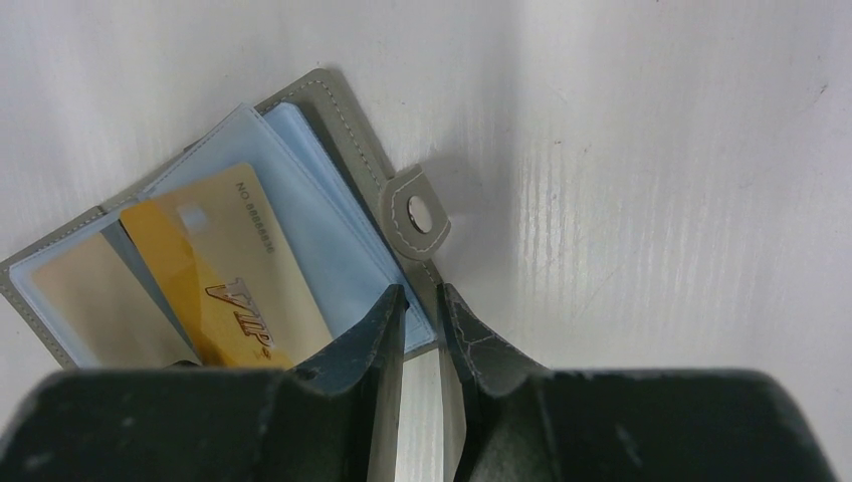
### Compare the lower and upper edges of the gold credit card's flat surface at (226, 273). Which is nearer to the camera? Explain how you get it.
Normal (right, down, forward): [-0.08, 0.29, -0.95]
Result: the upper edge

